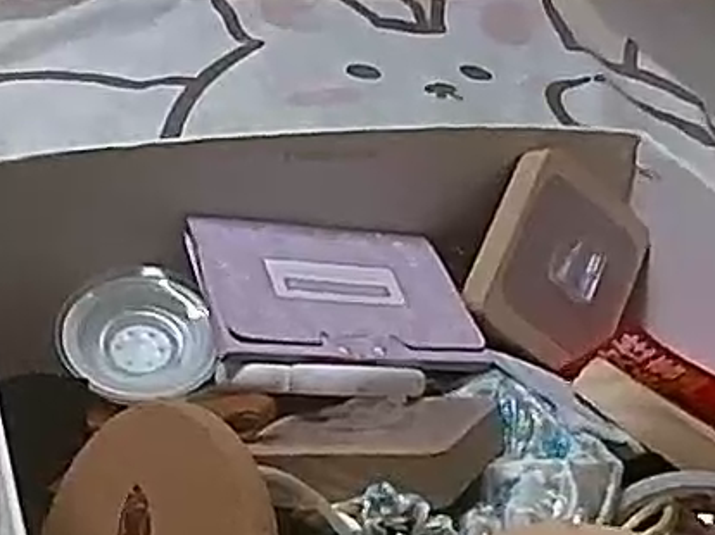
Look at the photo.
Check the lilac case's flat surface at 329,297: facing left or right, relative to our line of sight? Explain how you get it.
Normal (right, down, forward): [0.35, -0.74, -0.58]
Result: Right.
